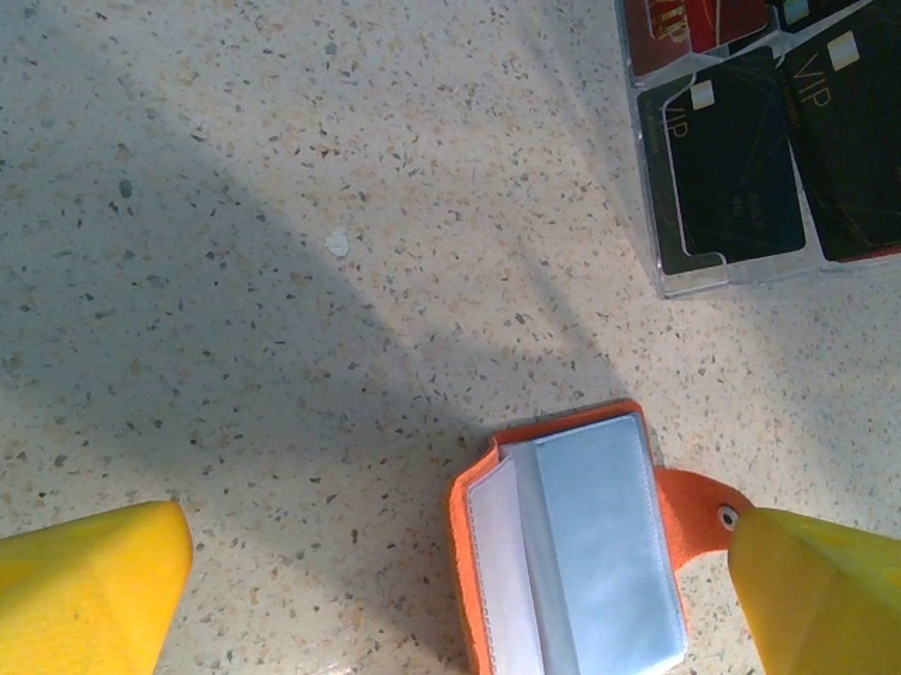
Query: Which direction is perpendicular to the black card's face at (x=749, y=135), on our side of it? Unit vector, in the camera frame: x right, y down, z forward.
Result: (-0.62, 0.01, -0.78)
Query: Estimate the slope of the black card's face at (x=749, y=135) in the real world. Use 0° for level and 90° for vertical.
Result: 64 degrees.
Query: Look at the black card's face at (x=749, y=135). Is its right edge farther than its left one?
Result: No.
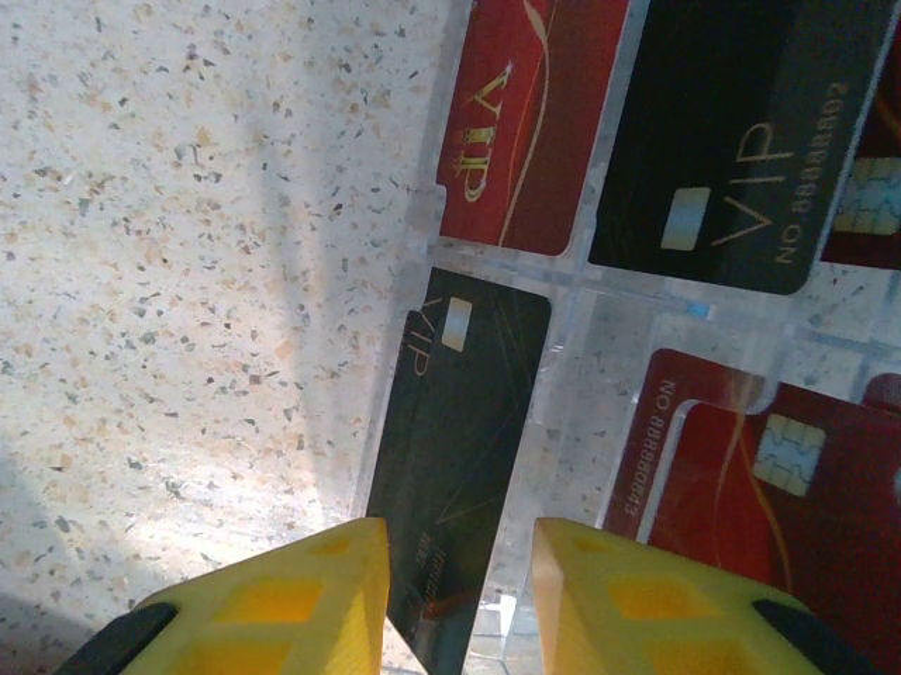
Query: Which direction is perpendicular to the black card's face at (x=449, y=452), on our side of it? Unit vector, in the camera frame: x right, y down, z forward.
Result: (-0.81, -0.10, -0.58)
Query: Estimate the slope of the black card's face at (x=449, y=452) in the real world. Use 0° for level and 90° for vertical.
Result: 61 degrees.
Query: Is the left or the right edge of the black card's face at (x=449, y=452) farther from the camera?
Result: Left.
